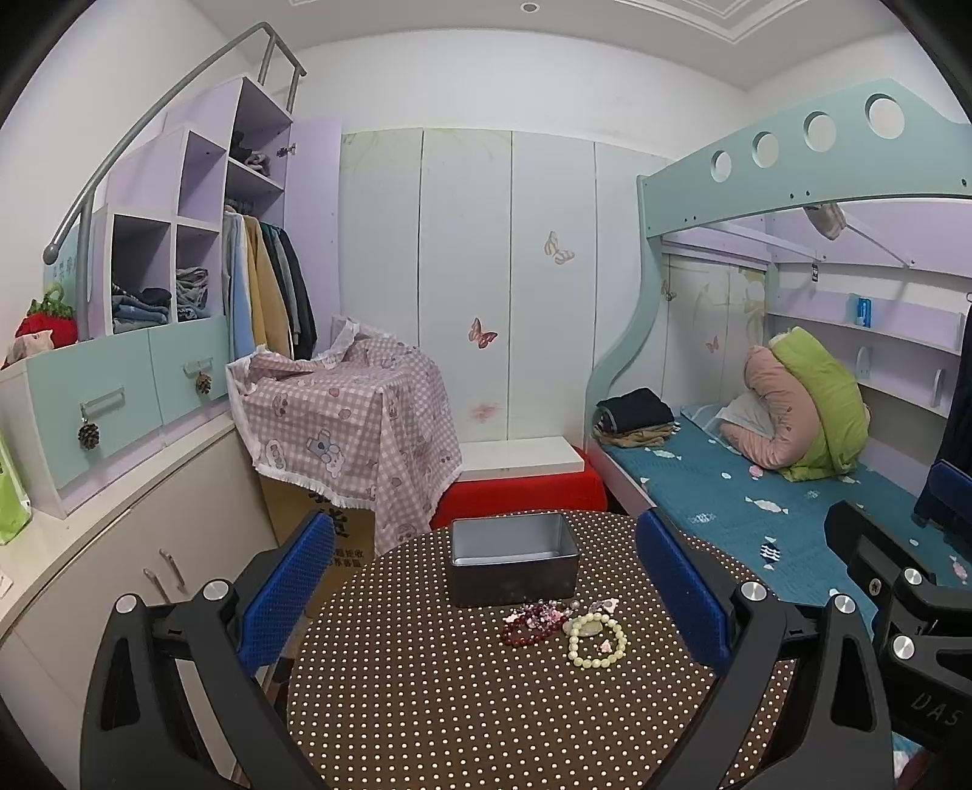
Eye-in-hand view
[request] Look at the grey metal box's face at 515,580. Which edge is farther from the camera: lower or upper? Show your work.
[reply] Normal (right, down, forward): [0.07, 0.24, -0.97]
Result: Lower
